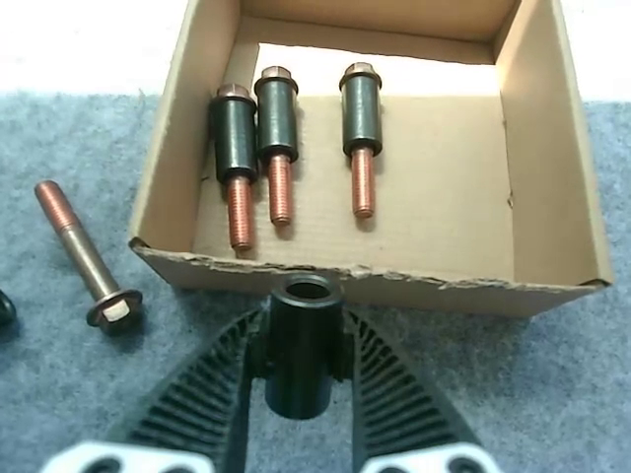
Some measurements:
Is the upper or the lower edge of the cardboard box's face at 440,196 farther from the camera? The upper edge.
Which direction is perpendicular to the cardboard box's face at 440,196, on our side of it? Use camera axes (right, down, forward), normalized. (0.06, -0.37, -0.93)
